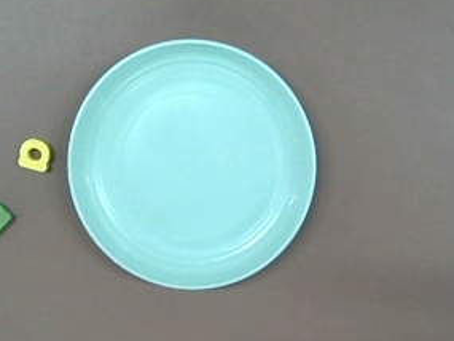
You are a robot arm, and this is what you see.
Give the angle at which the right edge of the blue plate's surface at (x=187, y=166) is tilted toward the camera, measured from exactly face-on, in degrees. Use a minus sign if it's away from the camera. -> 4
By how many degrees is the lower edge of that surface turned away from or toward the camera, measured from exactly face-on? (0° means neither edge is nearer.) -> Away by 4 degrees.
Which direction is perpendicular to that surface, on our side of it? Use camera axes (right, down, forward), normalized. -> x=0.00, y=0.08, z=-1.00
